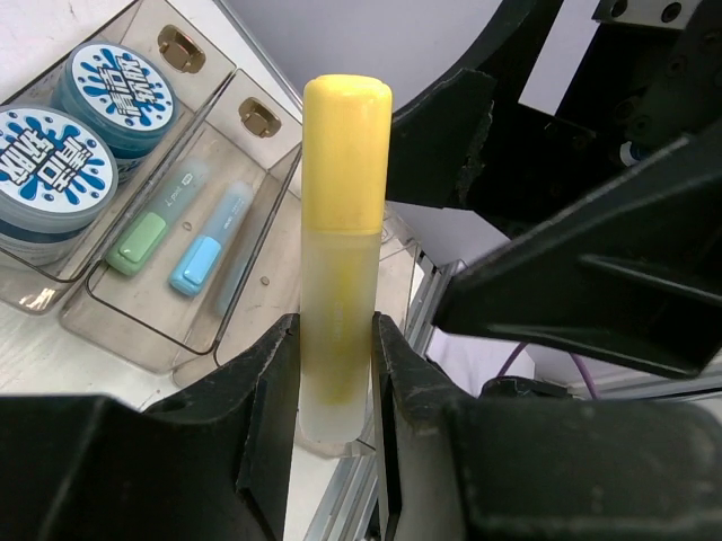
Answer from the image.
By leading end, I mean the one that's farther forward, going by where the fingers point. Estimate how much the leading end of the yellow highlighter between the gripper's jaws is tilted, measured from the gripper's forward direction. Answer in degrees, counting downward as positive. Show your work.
Ends: upper <346, 75>; lower <332, 441>
Axis, lower to upper (right, down, forward): (0.05, -0.93, -0.37)
Fingers: (0.00, -0.77, 0.64)
Result: -61

